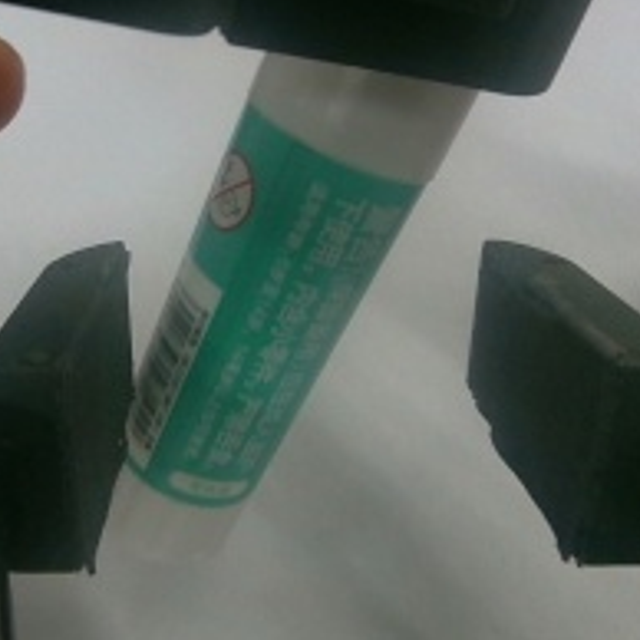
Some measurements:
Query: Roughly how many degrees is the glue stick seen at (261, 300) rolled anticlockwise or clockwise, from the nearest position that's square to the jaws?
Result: Clockwise by 20 degrees
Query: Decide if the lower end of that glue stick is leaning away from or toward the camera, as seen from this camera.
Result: Away from the camera
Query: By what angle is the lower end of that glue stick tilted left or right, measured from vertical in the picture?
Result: Left by 23 degrees
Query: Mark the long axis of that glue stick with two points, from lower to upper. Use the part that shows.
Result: (152, 554) and (371, 44)
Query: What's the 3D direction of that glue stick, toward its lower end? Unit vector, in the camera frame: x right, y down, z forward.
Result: (-0.39, 0.81, 0.45)
